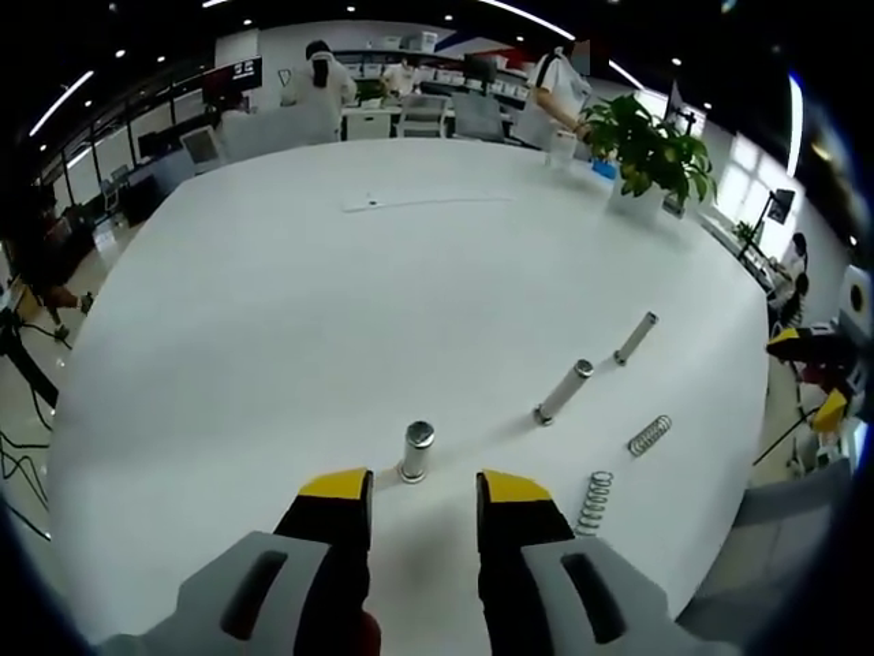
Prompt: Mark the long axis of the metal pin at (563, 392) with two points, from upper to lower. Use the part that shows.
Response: (588, 362) and (537, 422)

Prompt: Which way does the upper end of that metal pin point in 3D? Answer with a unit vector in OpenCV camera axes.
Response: x=0.11, y=-0.68, z=-0.72

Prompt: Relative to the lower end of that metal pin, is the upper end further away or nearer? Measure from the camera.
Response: Nearer.

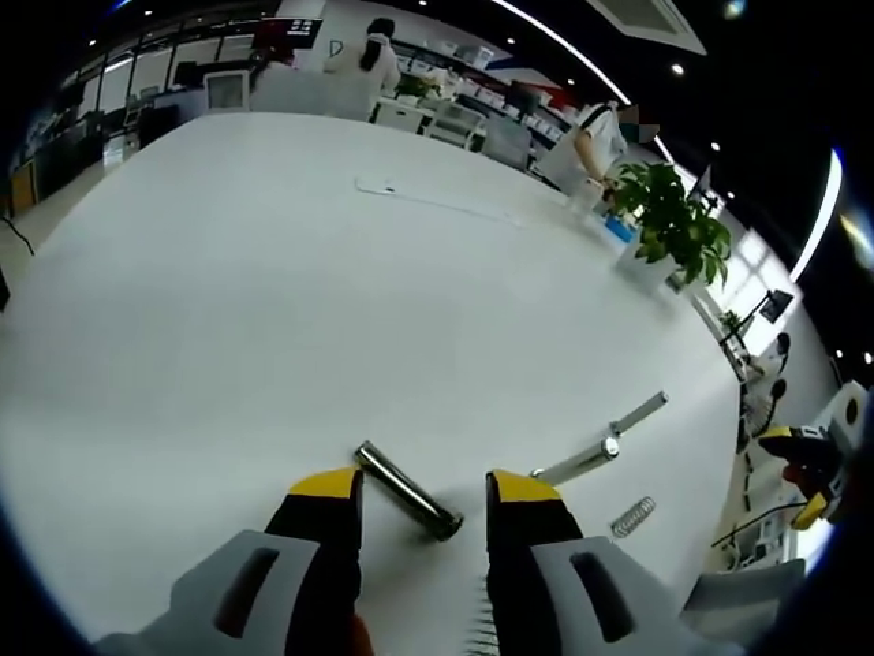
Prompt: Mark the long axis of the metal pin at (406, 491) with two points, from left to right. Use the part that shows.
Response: (360, 445) and (454, 534)

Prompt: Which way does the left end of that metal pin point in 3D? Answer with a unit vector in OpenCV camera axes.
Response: x=-0.72, y=-0.64, z=0.27

